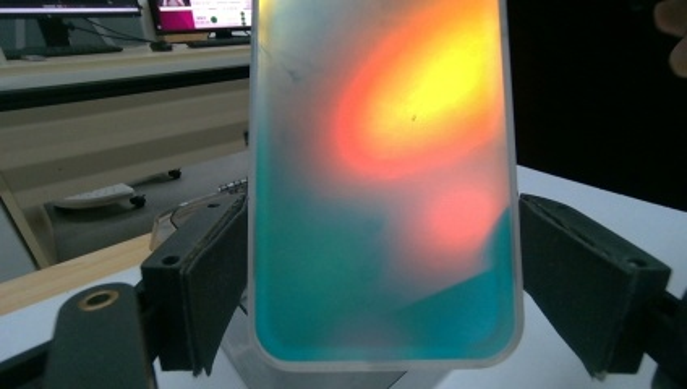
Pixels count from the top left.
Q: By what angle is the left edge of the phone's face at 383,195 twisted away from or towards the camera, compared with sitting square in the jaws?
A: 0°
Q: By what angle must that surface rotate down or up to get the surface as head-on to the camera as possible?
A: turn it 4° down
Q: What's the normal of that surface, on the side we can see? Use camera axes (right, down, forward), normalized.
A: [0.00, -0.08, -1.00]
